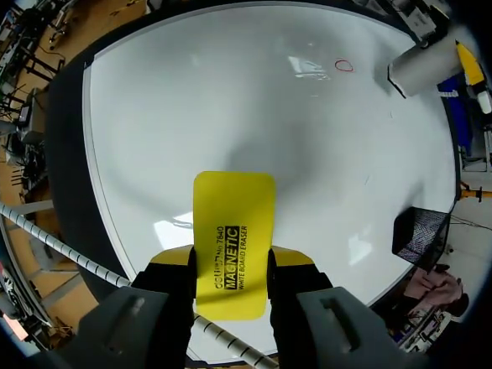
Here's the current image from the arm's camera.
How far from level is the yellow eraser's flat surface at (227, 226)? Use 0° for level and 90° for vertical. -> 7 degrees
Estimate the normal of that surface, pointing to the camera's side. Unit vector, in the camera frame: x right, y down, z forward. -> [0.16, -0.04, -0.99]
